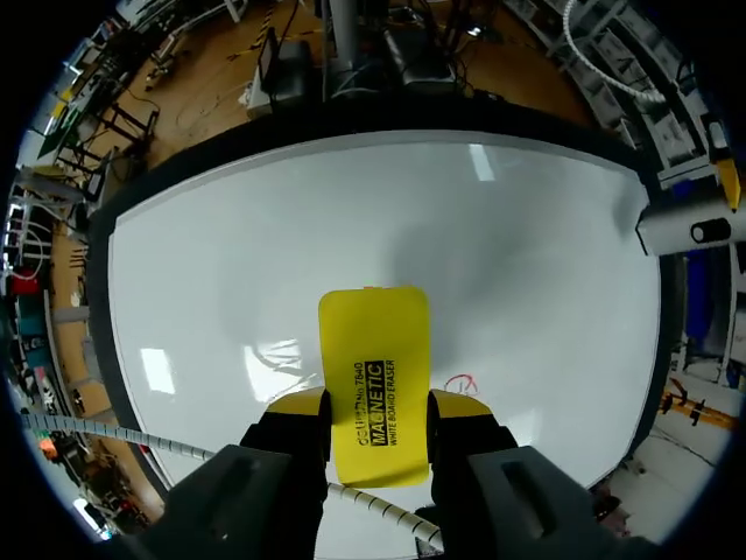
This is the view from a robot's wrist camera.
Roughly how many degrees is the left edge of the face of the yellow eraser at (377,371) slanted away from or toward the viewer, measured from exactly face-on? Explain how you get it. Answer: Normal (right, down, forward): [-0.01, -0.16, -0.99]
Result: 0°
